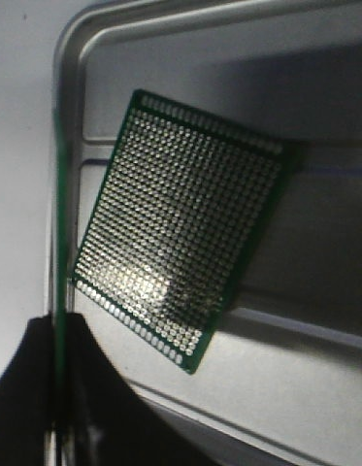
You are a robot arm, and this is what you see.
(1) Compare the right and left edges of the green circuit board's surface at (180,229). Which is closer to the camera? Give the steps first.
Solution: Normal (right, down, forward): [-0.48, 0.08, -0.87]
Result: Right
